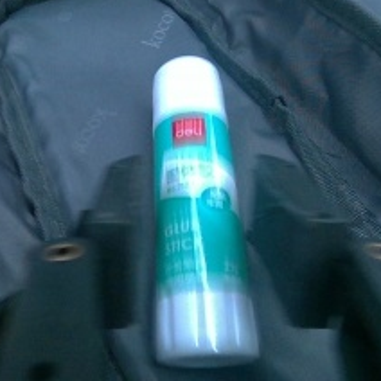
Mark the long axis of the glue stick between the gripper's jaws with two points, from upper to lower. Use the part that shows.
column 186, row 56 and column 203, row 365
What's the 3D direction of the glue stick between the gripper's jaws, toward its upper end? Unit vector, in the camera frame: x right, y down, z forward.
[-0.04, -0.88, 0.47]
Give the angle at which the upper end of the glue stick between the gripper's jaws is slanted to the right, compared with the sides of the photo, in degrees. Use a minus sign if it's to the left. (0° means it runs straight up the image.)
-3
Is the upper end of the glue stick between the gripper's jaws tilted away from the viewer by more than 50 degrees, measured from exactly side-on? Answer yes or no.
no
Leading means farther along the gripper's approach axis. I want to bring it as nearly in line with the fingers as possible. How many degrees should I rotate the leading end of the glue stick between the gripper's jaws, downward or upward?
turn it 40 degrees downward
